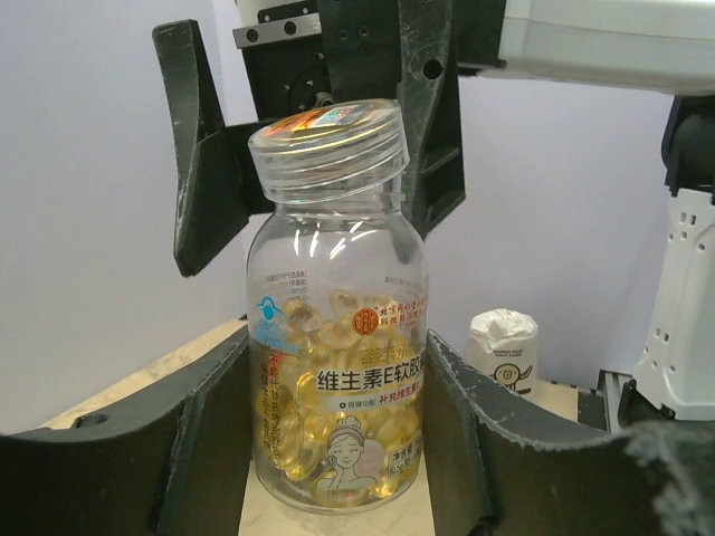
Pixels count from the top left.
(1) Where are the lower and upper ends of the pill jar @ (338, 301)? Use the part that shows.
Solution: (349, 512) and (328, 100)
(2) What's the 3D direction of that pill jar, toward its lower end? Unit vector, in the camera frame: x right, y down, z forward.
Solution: x=0.05, y=1.00, z=0.09
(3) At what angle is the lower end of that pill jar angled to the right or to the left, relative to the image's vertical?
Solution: right by 3 deg
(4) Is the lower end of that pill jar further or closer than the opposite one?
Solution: further
